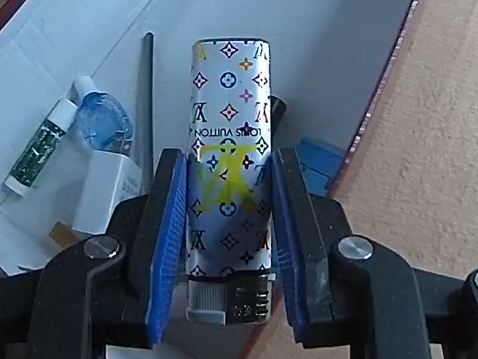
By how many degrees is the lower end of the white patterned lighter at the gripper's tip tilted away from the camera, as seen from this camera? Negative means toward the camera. -5
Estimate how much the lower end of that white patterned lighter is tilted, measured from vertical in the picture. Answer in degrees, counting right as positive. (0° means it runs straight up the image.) -1
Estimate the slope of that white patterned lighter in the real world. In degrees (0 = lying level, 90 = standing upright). 13 degrees
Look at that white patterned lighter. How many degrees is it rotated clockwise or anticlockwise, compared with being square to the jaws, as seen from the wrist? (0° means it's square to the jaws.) clockwise by 1 degree
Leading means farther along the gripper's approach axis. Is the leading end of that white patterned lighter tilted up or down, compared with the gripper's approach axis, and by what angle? up by 54 degrees
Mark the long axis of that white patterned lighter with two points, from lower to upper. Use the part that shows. <229, 323> and <234, 38>
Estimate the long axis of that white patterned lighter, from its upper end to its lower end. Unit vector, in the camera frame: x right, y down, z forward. x=-0.02, y=1.00, z=-0.08
